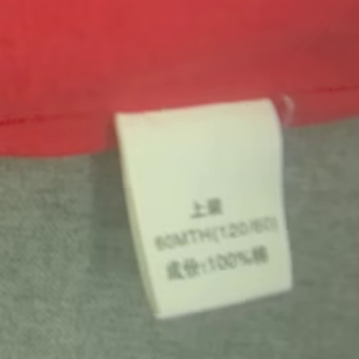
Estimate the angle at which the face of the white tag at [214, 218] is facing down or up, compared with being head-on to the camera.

Up by 2 degrees.

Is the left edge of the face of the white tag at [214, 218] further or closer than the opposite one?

Closer.

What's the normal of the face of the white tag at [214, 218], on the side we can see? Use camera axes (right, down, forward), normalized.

[0.55, -0.07, -0.83]

